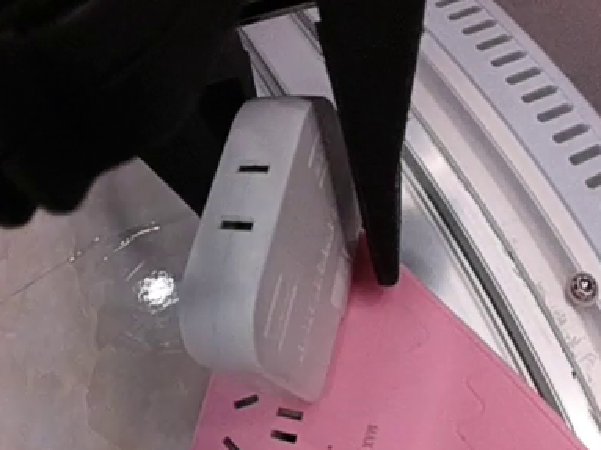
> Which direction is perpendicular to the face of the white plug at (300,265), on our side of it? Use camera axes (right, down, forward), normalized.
(0.91, 0.05, -0.40)
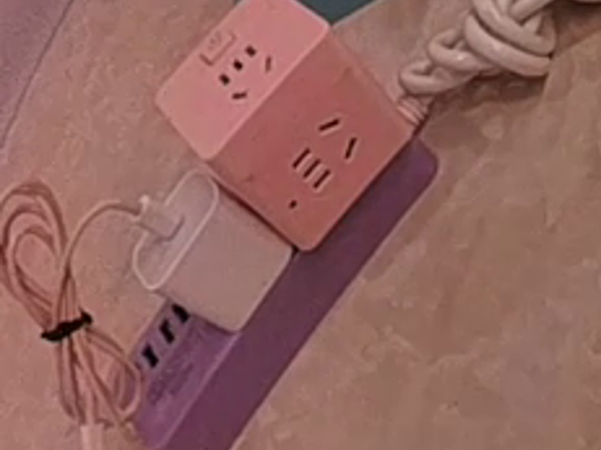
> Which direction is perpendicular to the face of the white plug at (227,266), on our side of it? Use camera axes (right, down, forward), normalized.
(0.44, 0.45, -0.78)
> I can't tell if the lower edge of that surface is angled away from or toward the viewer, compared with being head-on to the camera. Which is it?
away
